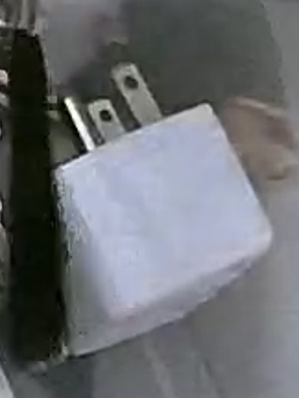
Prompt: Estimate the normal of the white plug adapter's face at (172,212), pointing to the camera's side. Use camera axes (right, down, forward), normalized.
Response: x=0.33, y=-0.37, z=-0.87

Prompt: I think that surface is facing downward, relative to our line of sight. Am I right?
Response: nope

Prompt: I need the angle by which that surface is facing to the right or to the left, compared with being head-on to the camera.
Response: to the right by 22°

